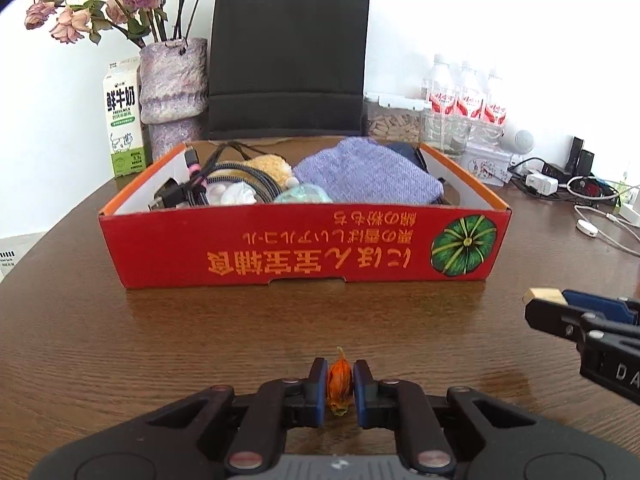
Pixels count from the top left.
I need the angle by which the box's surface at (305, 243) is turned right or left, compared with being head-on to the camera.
2° right
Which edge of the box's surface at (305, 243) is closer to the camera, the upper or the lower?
upper
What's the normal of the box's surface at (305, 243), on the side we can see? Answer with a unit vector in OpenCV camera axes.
[0.07, 0.55, -0.83]
